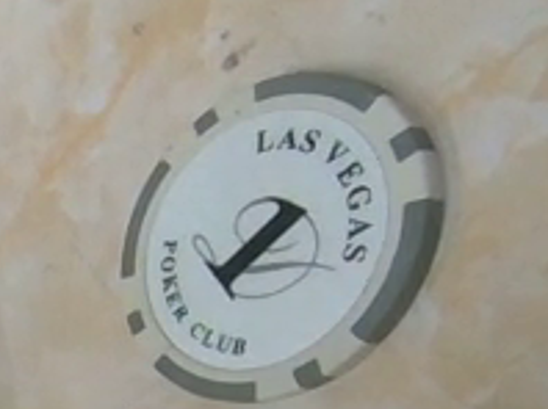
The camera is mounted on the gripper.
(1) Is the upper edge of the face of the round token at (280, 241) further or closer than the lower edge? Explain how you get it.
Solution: Normal (right, down, forward): [-0.55, -0.14, -0.82]
Result: further
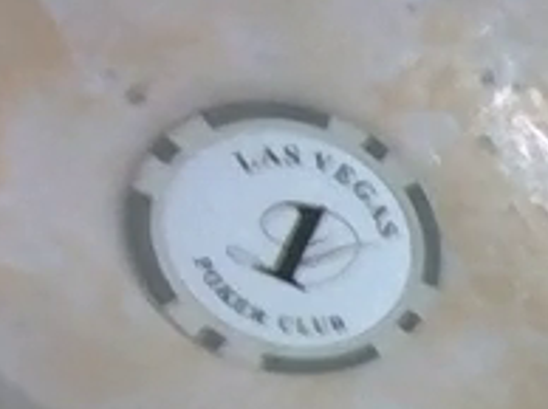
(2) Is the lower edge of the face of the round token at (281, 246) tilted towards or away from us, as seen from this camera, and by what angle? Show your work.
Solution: Normal (right, down, forward): [0.07, -0.05, -1.00]
Result: towards by 1°
